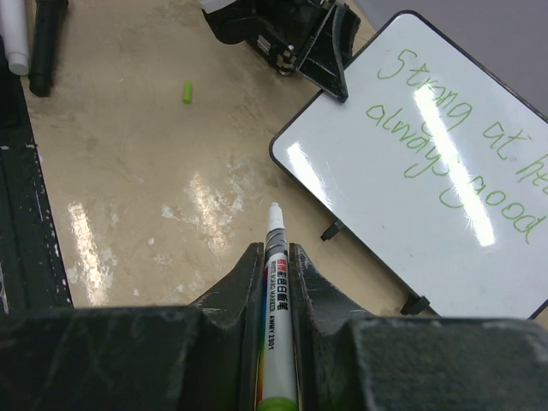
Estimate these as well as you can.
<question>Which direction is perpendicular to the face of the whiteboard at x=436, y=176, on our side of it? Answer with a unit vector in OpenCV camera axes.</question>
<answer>(-0.24, -0.05, -0.97)</answer>
